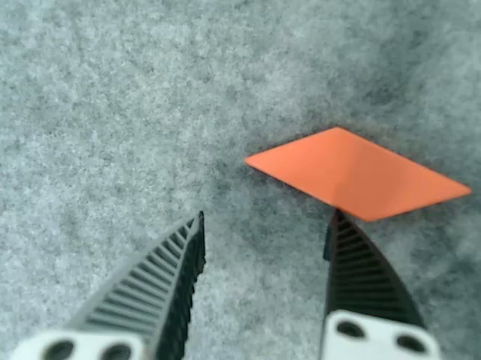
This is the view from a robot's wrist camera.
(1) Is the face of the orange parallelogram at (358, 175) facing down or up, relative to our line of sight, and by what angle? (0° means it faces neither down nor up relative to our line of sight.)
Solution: 2 degrees down
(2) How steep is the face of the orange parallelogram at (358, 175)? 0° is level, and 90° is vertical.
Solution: 4 degrees
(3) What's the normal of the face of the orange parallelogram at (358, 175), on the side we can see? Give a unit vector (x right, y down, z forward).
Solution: (-0.14, 0.05, -0.99)
